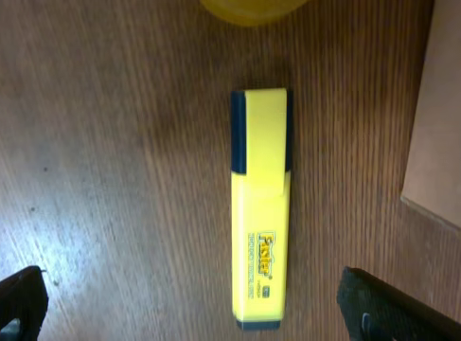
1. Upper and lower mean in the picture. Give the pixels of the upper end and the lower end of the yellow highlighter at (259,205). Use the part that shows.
(263,90) and (255,330)
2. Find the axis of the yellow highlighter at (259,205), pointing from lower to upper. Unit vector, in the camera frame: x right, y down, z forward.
(-0.01, -0.94, -0.35)
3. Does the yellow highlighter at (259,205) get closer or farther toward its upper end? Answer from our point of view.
Closer
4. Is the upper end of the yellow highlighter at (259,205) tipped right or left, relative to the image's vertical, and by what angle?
2° right
